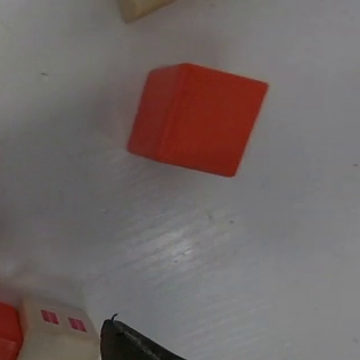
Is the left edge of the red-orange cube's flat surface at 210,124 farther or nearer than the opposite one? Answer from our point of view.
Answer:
Nearer
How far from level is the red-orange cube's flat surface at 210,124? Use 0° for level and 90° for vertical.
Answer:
2 degrees
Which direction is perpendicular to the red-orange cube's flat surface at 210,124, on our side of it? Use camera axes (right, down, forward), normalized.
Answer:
[0.36, 0.16, -0.92]
